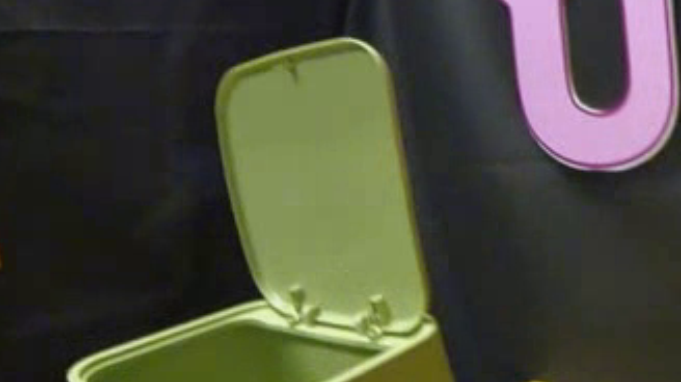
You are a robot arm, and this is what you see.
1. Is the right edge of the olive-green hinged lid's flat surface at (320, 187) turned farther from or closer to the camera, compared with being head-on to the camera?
closer to the camera
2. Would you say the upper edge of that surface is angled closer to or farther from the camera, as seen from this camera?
closer to the camera
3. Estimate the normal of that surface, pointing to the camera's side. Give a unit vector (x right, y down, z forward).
x=-0.71, y=0.24, z=-0.66
